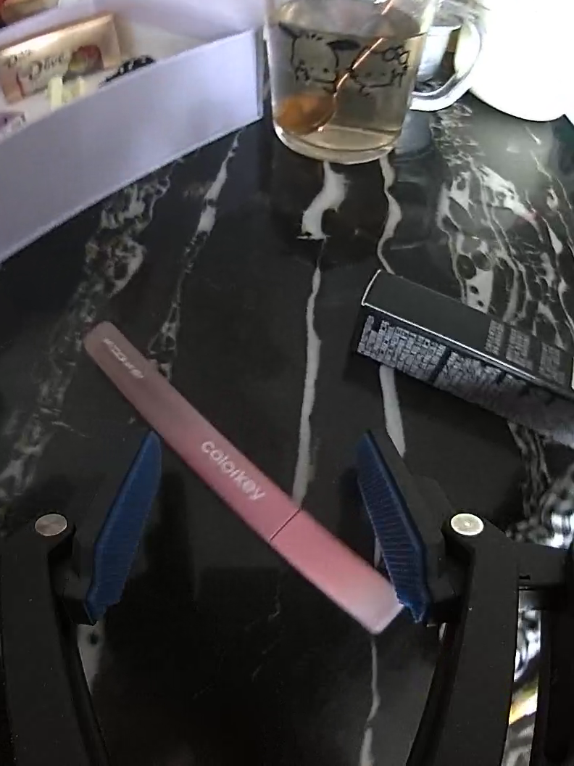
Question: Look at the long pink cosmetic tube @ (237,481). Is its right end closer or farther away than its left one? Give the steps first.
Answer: Ends: right (394,618); left (93,328)
Axis, left to right (right, down, forward): [0.73, 0.62, -0.29]
Result: closer

